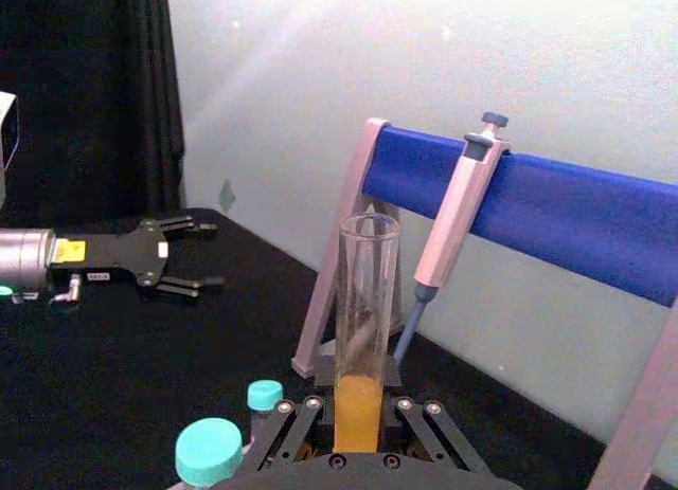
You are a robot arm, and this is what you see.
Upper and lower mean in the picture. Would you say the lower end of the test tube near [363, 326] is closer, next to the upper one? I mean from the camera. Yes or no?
No.

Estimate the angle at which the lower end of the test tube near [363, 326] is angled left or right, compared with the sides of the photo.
Left by 4°.

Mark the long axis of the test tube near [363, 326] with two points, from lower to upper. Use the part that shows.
[355, 453] and [370, 212]

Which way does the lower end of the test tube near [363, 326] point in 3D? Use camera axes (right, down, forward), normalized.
x=-0.03, y=0.91, z=0.42

